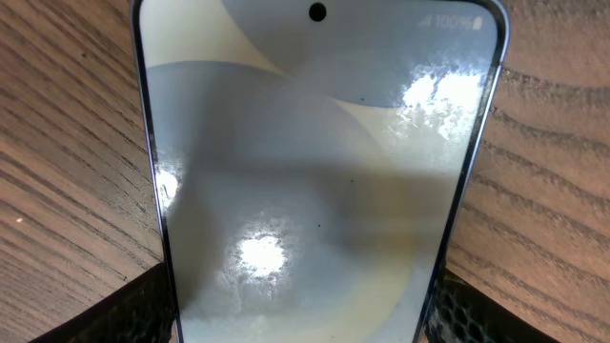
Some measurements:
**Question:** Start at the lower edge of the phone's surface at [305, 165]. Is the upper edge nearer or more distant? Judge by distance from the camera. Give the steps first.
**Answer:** Normal (right, down, forward): [-0.01, 0.36, -0.93]
Result: nearer

